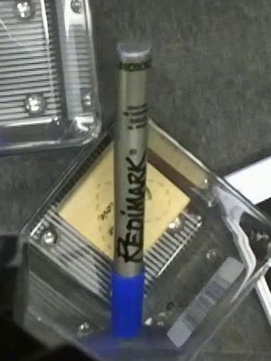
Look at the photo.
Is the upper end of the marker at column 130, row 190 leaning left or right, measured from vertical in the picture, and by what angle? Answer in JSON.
{"direction": "right", "degrees": 2}
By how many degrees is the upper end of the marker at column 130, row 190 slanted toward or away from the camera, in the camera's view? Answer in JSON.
{"direction": "toward", "degrees": 42}
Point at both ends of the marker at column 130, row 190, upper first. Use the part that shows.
column 135, row 42 and column 126, row 337
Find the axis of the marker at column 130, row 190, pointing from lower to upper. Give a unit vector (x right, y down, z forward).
[0.03, -0.78, -0.62]
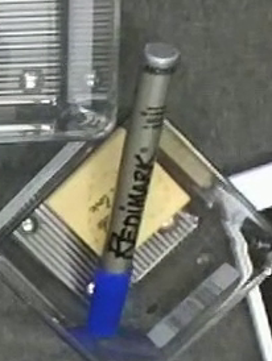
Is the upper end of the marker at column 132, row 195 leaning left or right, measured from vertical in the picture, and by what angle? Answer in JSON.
{"direction": "right", "degrees": 12}
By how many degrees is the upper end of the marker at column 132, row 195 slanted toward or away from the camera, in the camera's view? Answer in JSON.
{"direction": "toward", "degrees": 41}
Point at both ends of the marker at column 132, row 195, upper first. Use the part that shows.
column 164, row 44 and column 100, row 339
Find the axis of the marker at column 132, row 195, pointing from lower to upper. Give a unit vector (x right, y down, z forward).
[0.15, -0.76, -0.63]
